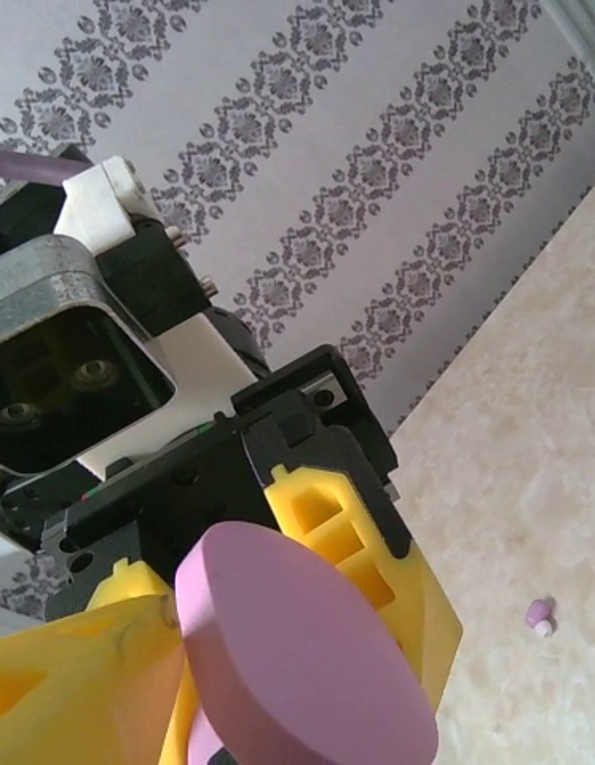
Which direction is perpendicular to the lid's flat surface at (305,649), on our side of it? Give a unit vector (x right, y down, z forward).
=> x=0.60, y=-0.72, z=-0.35
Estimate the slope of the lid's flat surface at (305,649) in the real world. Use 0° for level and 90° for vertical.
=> 87 degrees.
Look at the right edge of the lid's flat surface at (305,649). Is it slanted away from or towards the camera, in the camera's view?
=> Away.
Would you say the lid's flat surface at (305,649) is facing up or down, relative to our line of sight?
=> Up.
